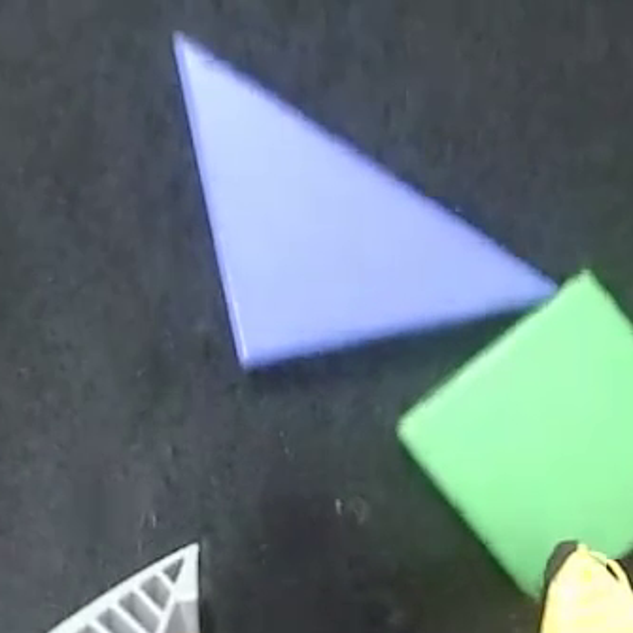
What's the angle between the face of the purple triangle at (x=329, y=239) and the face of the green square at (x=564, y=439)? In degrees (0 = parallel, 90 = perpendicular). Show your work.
Normal (right, down, forward): (0.03, -0.08, -1.00)
Other normal: (0.01, -0.04, -1.00)
Result: 2°
